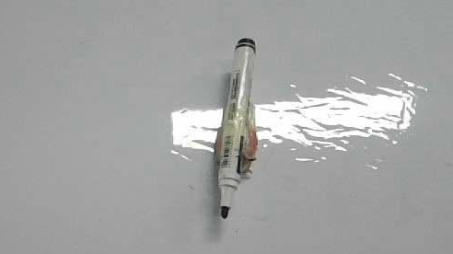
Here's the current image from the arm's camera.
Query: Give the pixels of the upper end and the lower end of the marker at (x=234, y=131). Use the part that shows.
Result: (x=247, y=38) and (x=223, y=217)
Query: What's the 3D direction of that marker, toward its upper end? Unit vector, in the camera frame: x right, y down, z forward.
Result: x=0.11, y=-0.88, z=0.45
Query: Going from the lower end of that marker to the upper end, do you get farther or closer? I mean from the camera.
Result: farther
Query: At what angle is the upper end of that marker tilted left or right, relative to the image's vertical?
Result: right by 8 deg
